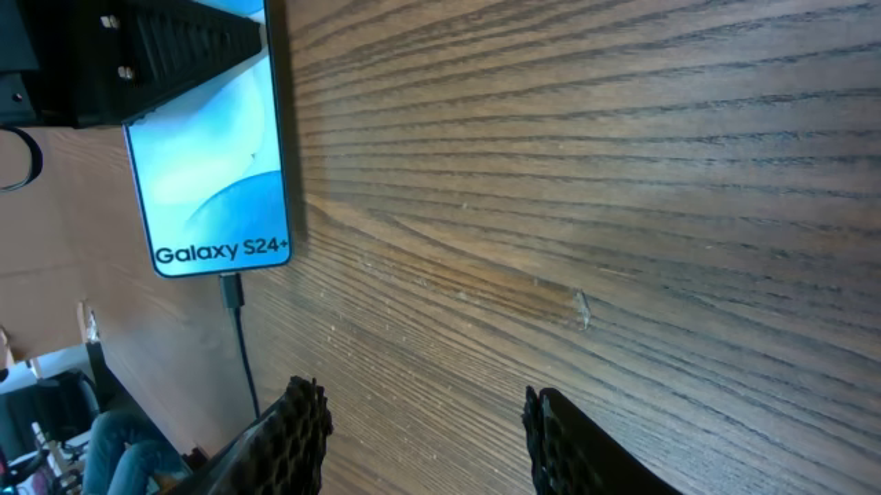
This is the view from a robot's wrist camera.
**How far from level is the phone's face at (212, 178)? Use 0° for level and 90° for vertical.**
56 degrees.

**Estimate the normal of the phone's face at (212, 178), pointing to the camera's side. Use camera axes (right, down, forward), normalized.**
[0.29, 0.25, -0.92]

